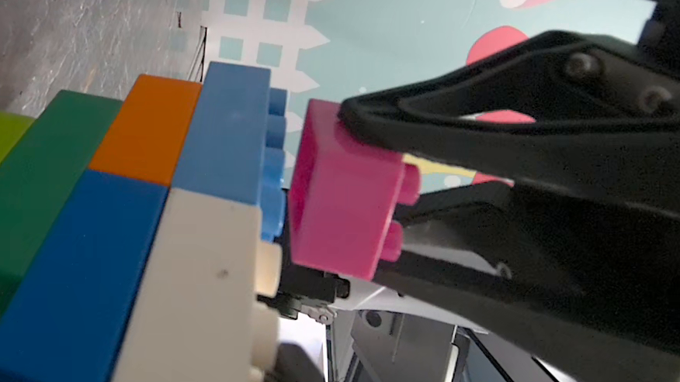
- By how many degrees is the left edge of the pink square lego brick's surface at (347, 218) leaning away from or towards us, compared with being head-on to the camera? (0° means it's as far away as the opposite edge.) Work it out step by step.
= Normal (right, down, forward): [0.10, 0.42, -0.90]
Result: Towards us by 7°
